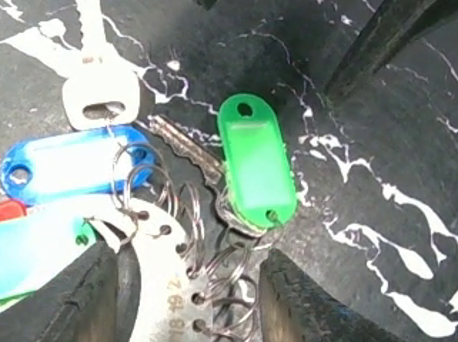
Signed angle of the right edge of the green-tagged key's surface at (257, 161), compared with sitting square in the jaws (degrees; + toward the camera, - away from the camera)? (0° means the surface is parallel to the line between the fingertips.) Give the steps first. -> Normal (right, down, forward): x=0.24, y=-0.38, z=-0.89
Line between the fingertips: x=1.00, y=0.00, z=0.06
Result: -11
